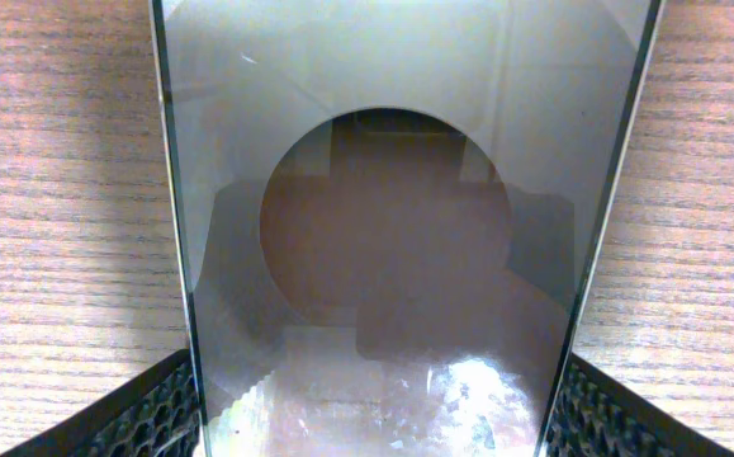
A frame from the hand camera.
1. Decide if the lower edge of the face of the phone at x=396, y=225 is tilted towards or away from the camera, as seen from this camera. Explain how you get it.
Normal (right, down, forward): (-0.02, 0.32, -0.95)
Result: away
